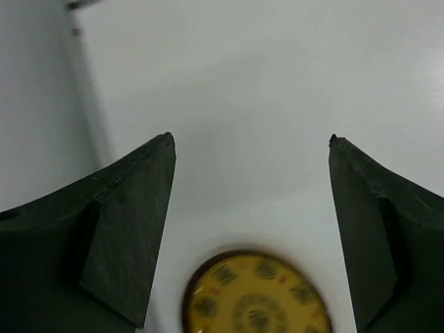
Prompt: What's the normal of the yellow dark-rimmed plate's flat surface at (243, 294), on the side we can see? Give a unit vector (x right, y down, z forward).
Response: (-0.36, 0.24, -0.90)

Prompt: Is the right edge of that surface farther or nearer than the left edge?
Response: Nearer.

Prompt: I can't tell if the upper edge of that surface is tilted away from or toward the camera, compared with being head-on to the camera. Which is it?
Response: Toward.

